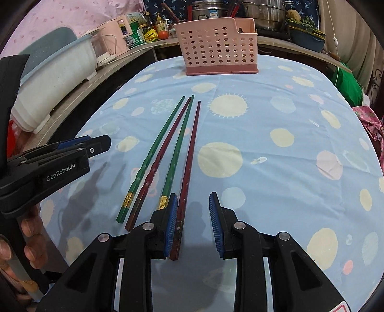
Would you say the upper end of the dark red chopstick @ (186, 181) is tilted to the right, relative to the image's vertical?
Yep.

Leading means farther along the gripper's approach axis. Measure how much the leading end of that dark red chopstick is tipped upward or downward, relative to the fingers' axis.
41° up.

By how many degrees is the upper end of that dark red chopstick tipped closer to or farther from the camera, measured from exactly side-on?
37° farther.

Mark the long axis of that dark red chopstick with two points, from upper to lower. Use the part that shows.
(199, 100) and (173, 260)

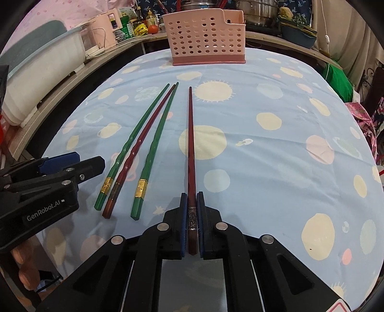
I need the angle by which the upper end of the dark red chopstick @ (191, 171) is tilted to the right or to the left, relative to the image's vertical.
1° left.

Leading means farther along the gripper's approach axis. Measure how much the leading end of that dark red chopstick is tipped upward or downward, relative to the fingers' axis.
38° up.

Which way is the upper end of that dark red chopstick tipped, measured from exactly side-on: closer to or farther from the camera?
Farther.

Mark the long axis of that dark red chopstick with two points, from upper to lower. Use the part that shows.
(190, 86) and (193, 255)

